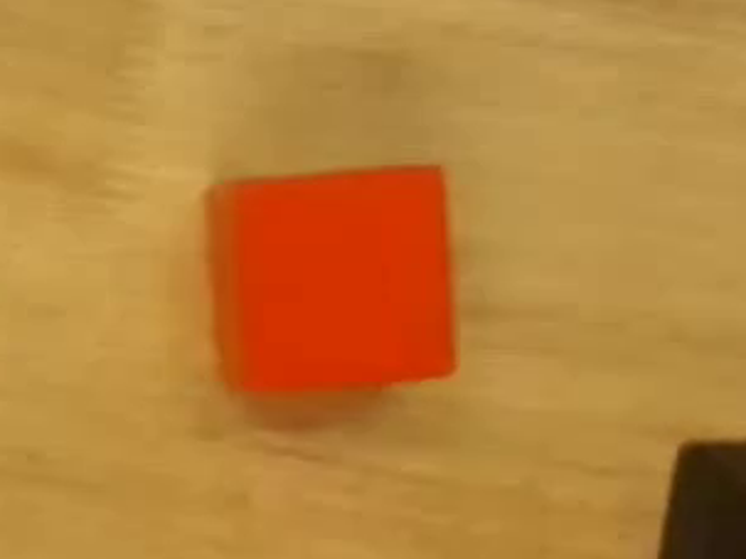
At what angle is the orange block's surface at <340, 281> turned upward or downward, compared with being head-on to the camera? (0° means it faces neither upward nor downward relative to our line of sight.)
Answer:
Downward by 4°.
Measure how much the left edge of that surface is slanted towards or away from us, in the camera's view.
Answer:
Towards us by 10°.
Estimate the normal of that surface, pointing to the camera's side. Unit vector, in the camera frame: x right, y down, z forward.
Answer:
[0.19, 0.07, -0.98]
